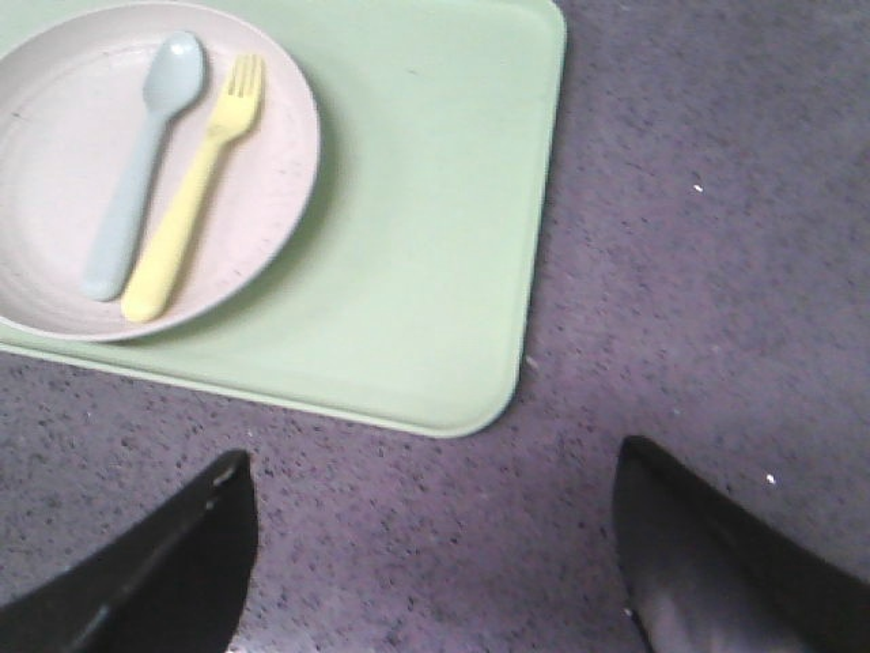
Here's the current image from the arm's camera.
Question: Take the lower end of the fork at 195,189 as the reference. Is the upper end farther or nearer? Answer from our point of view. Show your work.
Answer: Ends: upper 259,56; lower 131,320
Axis, lower to upper (right, down, forward): (0.23, -0.88, 0.41)
Result: Farther.

